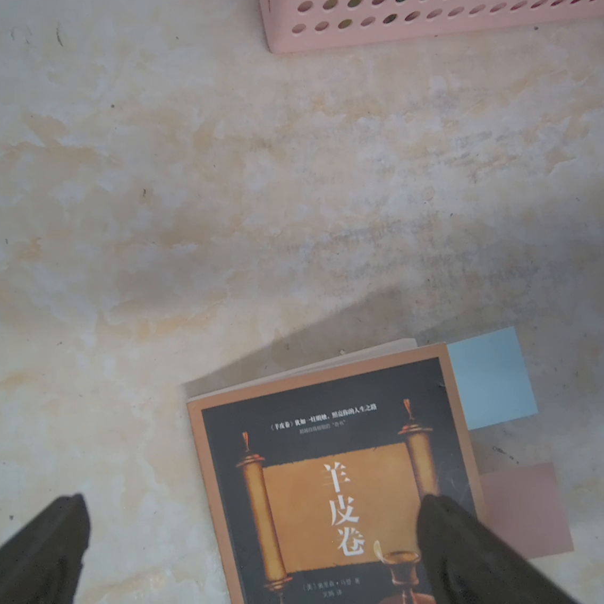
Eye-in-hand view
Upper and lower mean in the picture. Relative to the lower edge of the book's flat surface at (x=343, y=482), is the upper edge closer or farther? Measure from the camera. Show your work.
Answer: Normal (right, down, forward): x=0.09, y=0.08, z=-0.99
Result: closer
